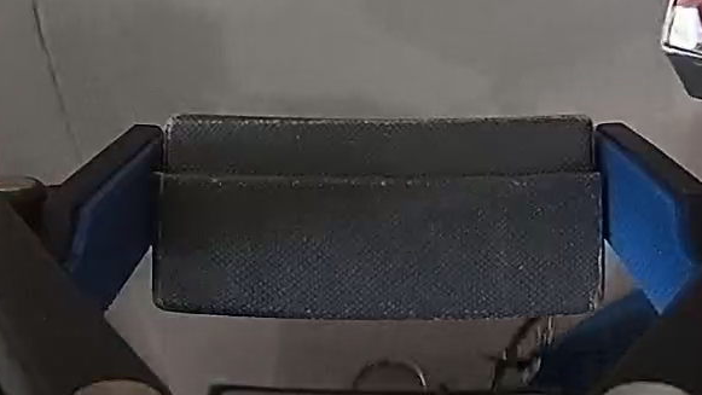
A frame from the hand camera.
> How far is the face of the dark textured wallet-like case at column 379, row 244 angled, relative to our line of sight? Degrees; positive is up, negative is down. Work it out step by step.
Normal (right, down, forward): x=-0.07, y=0.05, z=-1.00
Result: -6
